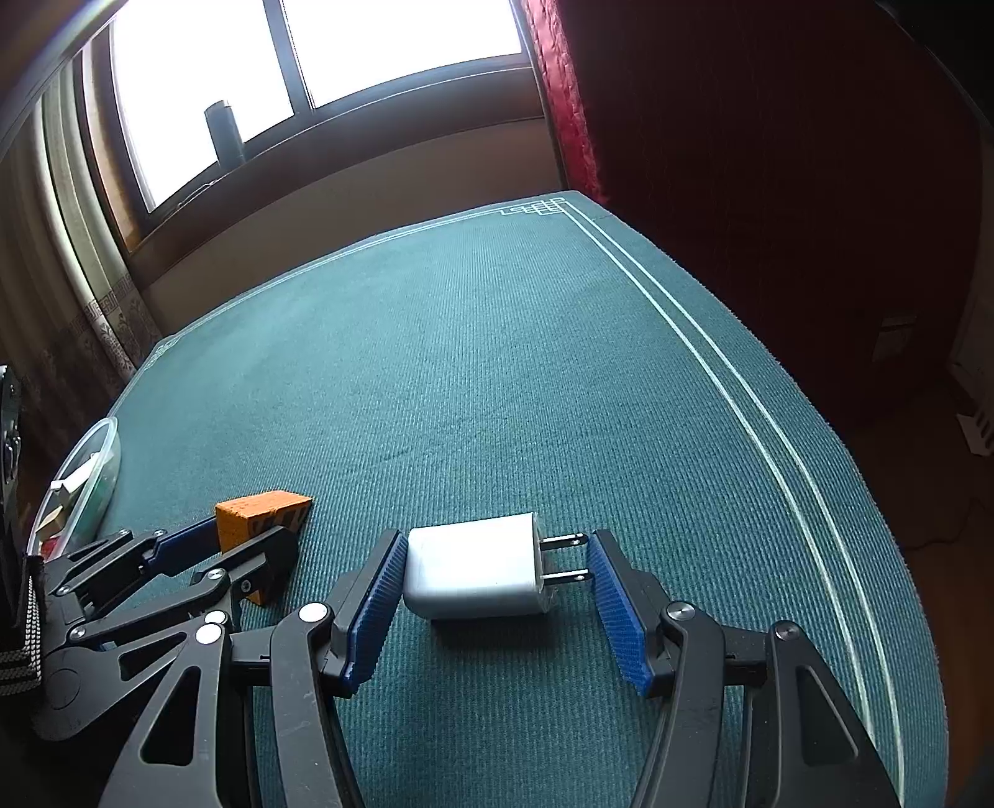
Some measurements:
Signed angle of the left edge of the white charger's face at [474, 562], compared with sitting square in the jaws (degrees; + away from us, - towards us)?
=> 14
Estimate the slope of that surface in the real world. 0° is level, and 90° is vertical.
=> 6°.
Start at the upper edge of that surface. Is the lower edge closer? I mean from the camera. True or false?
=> True.
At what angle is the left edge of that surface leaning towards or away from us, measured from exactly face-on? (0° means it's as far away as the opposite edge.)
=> 18° away from us.
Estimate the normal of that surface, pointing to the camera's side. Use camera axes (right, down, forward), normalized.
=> (-0.24, -0.64, -0.73)
